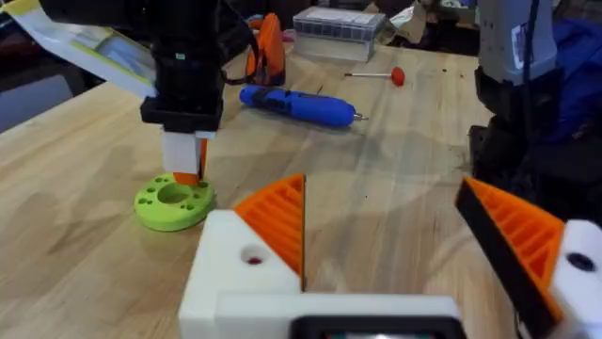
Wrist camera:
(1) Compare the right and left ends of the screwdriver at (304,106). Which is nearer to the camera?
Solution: The right end.
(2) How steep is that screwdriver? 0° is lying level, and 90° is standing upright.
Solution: 0°.
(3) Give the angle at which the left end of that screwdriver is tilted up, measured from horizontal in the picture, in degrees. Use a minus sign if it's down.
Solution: 13
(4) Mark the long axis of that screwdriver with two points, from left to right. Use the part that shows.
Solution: (240,92) and (367,121)
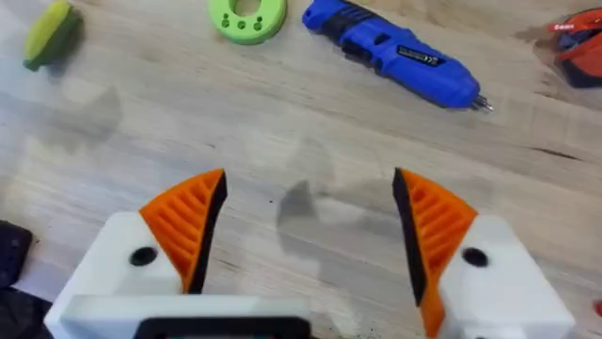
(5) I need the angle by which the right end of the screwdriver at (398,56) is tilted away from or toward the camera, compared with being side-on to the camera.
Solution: Toward the camera by 4°.
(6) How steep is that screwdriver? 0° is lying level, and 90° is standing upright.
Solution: 2°.
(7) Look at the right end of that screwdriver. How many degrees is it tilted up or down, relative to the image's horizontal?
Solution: Down by 30°.
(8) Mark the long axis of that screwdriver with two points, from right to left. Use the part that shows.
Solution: (491,110) and (308,4)
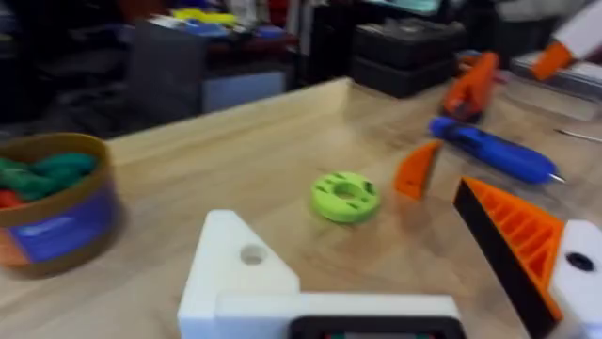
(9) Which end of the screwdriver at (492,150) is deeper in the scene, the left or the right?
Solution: The left end.
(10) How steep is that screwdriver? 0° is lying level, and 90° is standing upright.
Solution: 1°.
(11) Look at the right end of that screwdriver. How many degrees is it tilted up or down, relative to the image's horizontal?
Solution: Down by 25°.
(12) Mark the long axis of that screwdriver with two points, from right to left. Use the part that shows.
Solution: (564,183) and (430,122)
